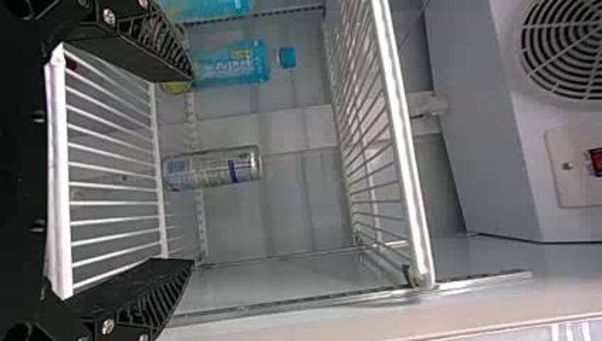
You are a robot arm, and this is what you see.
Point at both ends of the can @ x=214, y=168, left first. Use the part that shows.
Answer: x=163, y=175 and x=260, y=162
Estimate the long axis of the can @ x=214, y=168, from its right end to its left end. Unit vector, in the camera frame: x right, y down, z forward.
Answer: (-0.99, 0.14, -0.02)
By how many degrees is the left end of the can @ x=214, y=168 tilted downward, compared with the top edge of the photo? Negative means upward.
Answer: 8
